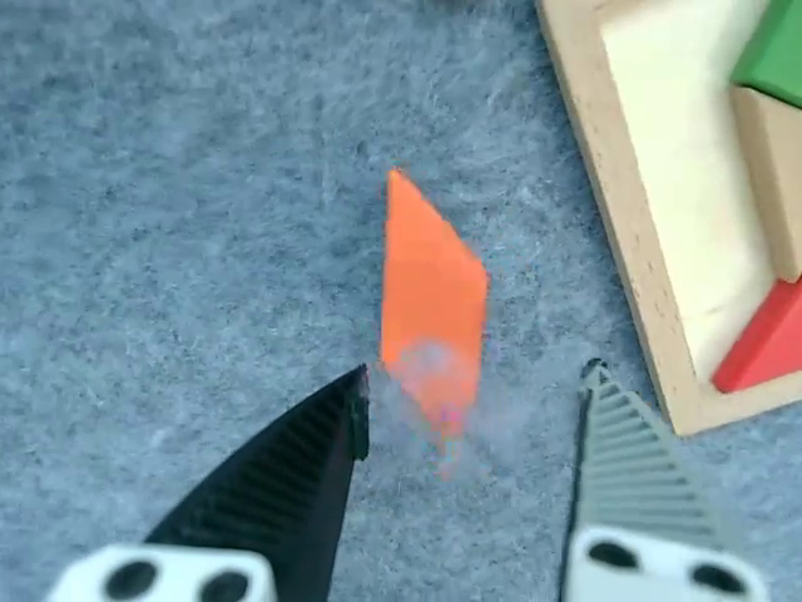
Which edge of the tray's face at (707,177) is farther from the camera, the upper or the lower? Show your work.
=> Normal (right, down, forward): x=-0.03, y=0.37, z=-0.93
Result: Lower.
